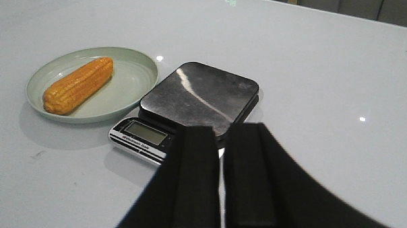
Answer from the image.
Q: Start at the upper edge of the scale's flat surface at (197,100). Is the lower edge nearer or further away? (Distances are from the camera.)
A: nearer
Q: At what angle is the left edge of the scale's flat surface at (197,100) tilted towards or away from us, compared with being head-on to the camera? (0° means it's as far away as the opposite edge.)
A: 0 deg
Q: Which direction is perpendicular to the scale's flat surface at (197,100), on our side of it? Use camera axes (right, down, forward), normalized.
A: (0.01, -0.75, -0.66)
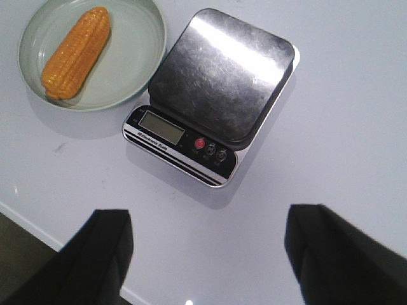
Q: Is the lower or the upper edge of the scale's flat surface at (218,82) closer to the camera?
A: the lower edge
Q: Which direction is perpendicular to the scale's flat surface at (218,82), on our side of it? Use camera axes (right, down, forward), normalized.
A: (-0.08, -0.27, -0.96)
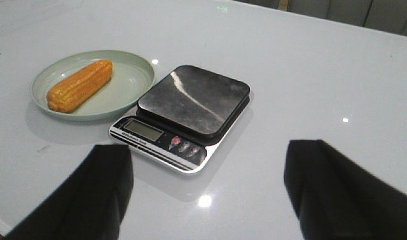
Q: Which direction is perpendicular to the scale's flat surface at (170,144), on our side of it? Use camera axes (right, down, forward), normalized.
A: (-0.03, -0.69, -0.72)
